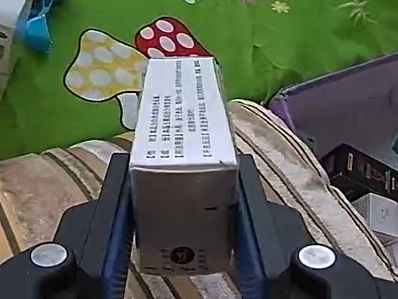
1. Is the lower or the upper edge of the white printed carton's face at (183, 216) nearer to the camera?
the upper edge
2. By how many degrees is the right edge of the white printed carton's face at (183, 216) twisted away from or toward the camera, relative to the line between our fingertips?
1 deg toward the camera
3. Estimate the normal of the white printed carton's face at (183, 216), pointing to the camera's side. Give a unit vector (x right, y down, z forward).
(0.04, 0.39, -0.92)
